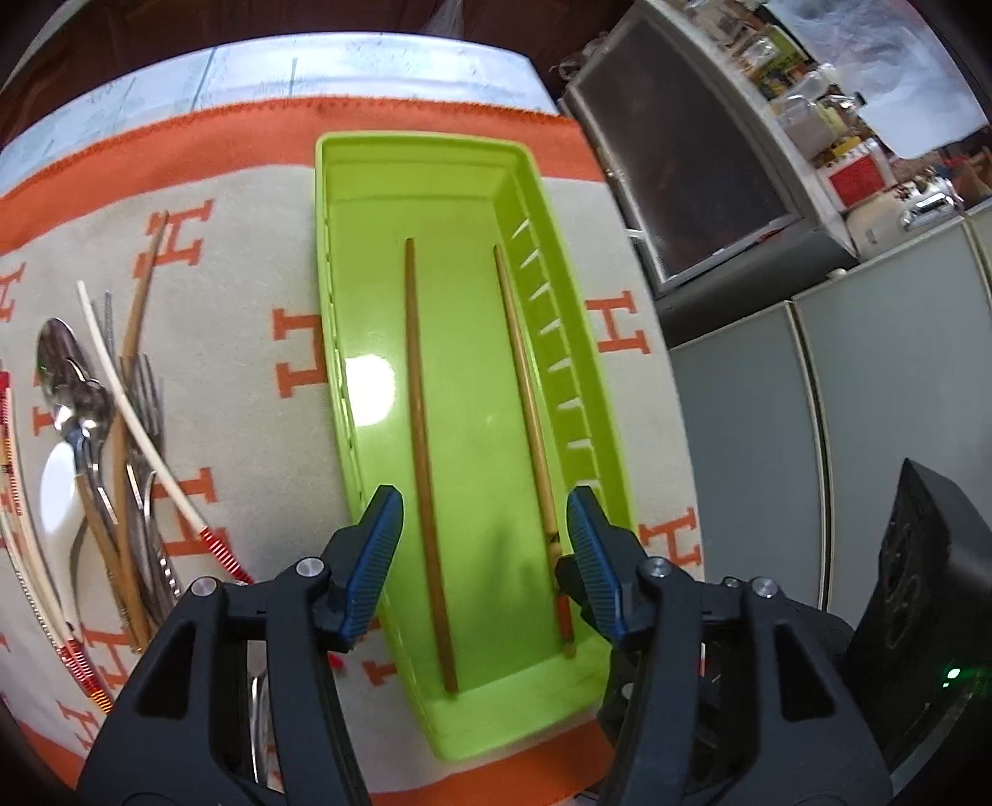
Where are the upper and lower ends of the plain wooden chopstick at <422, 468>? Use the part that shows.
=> <409, 238> and <452, 693>
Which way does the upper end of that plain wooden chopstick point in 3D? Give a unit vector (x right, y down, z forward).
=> [-0.11, -0.98, 0.15]
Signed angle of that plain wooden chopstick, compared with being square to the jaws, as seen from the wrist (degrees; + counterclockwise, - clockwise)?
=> 7
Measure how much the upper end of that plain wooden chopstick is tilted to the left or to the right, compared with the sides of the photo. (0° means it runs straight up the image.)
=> 5° left
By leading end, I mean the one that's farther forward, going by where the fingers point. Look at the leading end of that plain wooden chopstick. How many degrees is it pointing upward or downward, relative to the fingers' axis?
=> 64° up
